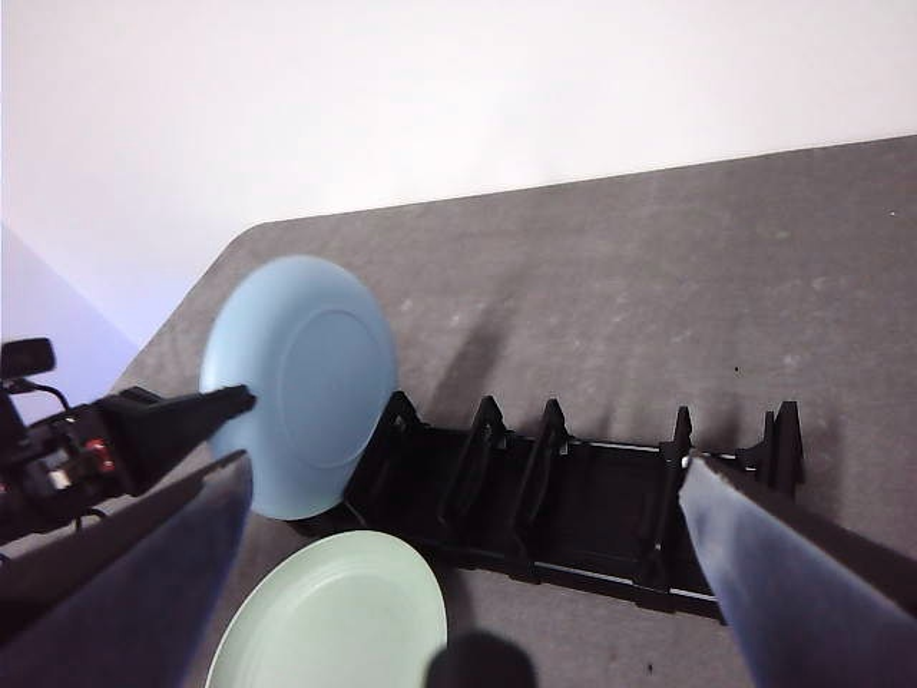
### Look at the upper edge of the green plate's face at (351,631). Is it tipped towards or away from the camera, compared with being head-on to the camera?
away from the camera

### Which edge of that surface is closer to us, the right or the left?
the right edge

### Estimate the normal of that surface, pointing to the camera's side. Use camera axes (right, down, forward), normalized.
[-0.39, -0.67, -0.63]

